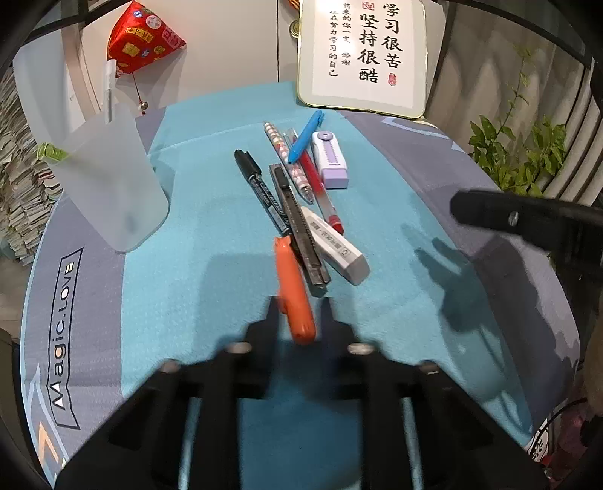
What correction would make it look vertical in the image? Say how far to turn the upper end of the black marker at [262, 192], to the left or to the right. Turn it 30° right
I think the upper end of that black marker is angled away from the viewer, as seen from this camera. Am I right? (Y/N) Y
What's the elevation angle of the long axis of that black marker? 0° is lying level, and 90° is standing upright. 1°
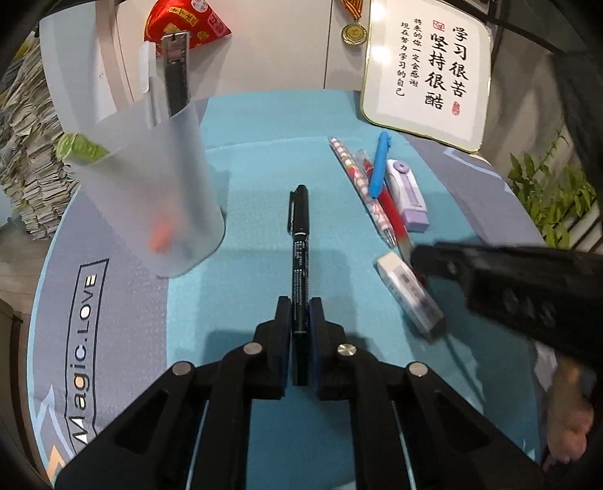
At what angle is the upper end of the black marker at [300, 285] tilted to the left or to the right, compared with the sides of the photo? 0°
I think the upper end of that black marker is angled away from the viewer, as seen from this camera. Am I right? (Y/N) Y
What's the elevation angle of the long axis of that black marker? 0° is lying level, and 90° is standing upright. 1°
